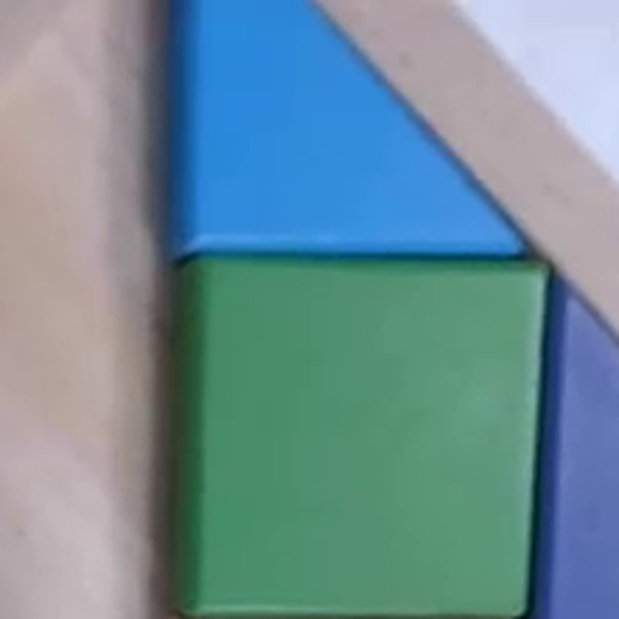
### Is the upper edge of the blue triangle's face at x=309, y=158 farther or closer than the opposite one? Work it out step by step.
Normal (right, down, forward): (0.29, -0.18, -0.94)
Result: farther

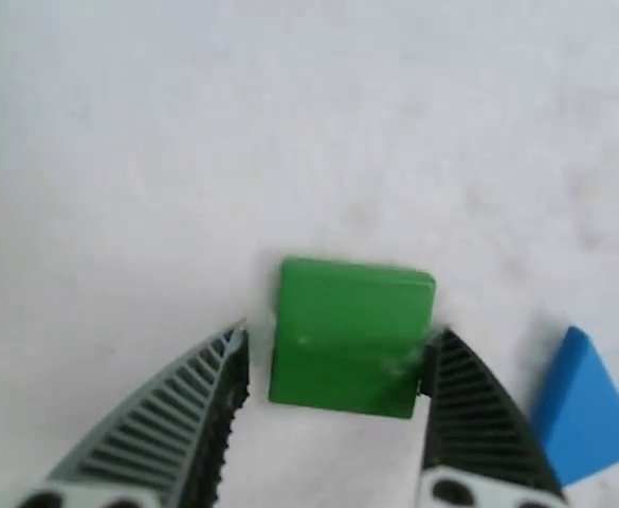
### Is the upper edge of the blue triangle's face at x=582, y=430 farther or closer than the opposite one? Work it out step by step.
Normal (right, down, forward): (0.01, 0.18, -0.98)
Result: closer

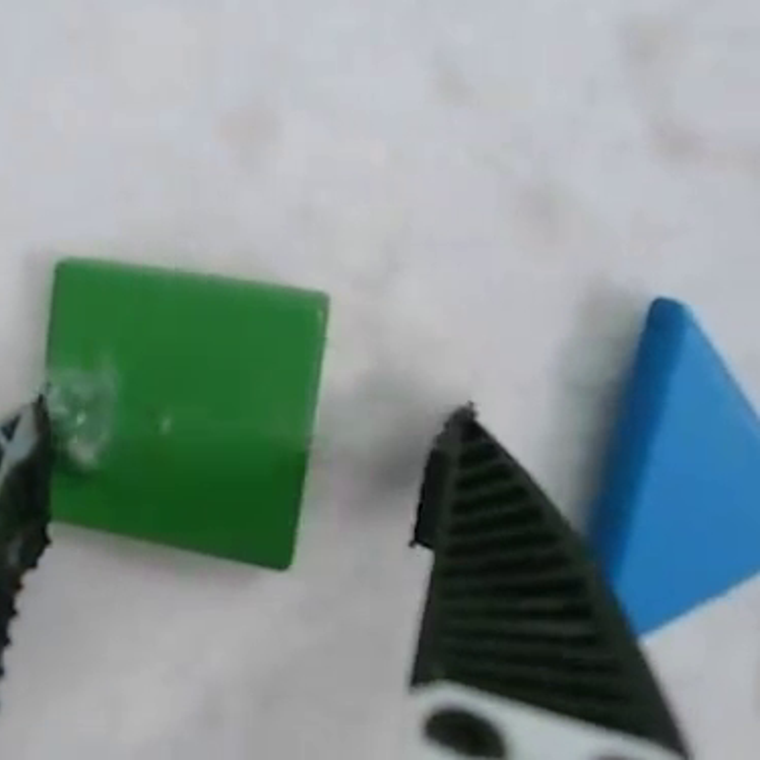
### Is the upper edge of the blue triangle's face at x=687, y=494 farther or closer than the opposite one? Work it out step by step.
Normal (right, down, forward): (0.19, 0.15, -0.97)
Result: closer

